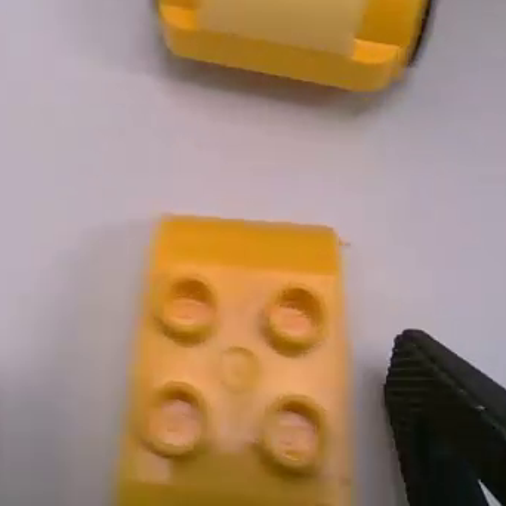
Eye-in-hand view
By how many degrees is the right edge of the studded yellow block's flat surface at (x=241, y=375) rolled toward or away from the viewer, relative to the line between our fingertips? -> 1 degree toward the viewer
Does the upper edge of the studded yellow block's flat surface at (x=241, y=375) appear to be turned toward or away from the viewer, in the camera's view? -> away from the viewer
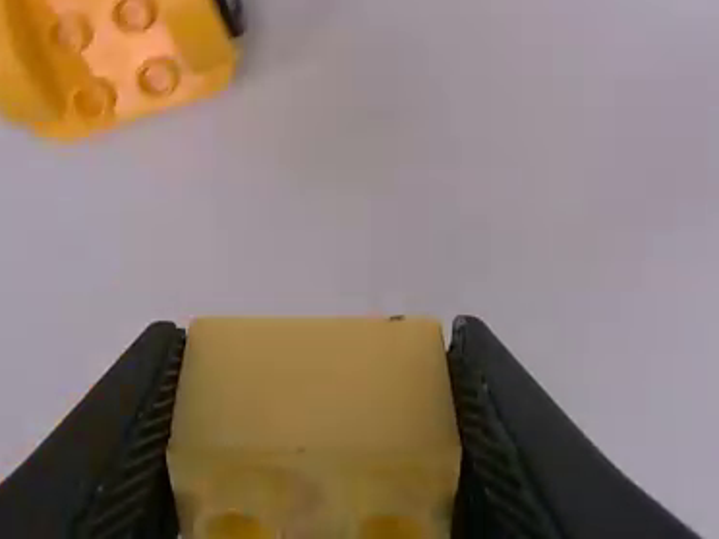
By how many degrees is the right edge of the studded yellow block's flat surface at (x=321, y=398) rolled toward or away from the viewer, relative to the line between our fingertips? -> 1 degree away from the viewer
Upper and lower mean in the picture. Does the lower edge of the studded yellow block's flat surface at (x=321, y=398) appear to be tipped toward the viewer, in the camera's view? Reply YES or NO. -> YES
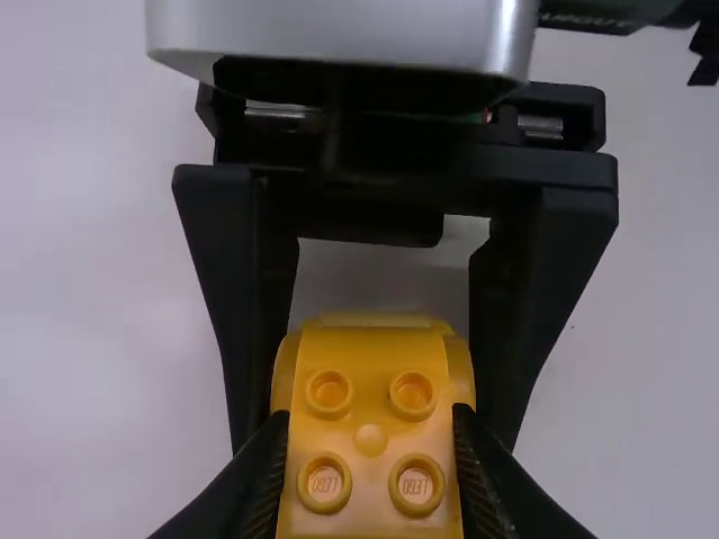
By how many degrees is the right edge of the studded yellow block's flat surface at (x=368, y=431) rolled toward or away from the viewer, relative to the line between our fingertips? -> 2 degrees away from the viewer
